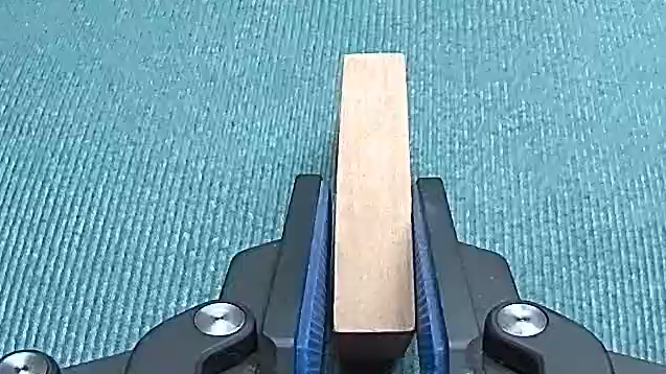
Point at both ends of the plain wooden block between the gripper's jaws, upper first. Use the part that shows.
(374, 53) and (373, 365)
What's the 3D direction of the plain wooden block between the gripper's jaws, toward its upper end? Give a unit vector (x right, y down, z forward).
(0.04, -0.91, 0.41)
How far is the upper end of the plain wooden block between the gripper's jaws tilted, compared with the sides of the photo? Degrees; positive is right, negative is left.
0
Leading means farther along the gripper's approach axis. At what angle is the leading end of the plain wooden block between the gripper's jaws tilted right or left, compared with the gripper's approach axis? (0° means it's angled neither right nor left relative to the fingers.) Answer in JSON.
{"direction": "right", "degrees": 1}
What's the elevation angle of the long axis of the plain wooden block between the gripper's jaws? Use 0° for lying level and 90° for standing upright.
1 degree
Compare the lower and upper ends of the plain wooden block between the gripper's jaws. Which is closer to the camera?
Lower
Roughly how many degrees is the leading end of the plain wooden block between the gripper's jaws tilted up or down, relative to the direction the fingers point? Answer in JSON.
{"direction": "up", "degrees": 36}
